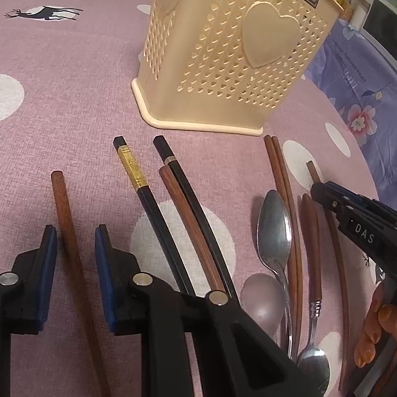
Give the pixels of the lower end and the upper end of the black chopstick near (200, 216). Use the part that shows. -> (234, 300) and (157, 136)
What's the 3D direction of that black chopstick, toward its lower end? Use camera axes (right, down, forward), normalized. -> x=0.46, y=0.86, z=-0.22
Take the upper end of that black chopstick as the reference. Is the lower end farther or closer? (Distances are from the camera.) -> Closer
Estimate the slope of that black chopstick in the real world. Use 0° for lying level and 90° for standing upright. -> 1°
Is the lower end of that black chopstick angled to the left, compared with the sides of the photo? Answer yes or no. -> No
